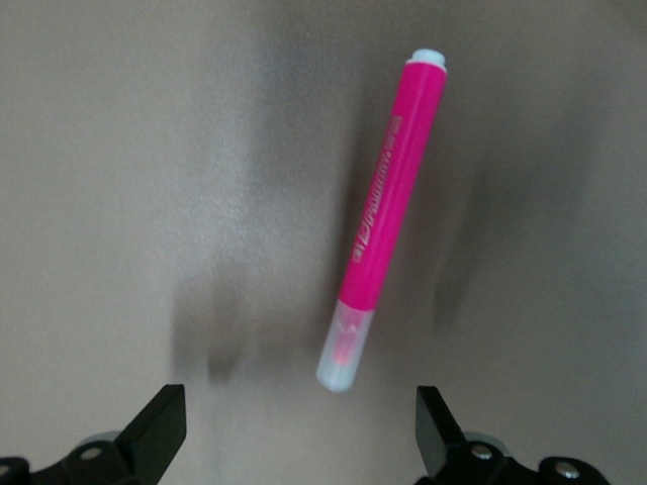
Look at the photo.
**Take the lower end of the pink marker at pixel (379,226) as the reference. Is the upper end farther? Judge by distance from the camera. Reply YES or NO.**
NO

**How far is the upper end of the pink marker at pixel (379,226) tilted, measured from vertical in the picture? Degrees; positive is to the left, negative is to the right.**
-17

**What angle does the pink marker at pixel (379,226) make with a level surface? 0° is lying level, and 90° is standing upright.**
3°

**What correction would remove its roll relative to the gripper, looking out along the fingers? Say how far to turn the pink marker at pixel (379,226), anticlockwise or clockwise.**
Turn it anticlockwise by 16°

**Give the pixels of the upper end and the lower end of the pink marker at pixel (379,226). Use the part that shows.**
(433,50) and (329,389)

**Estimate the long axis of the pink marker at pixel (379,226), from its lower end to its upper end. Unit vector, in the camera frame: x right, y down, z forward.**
(0.26, -0.94, -0.22)

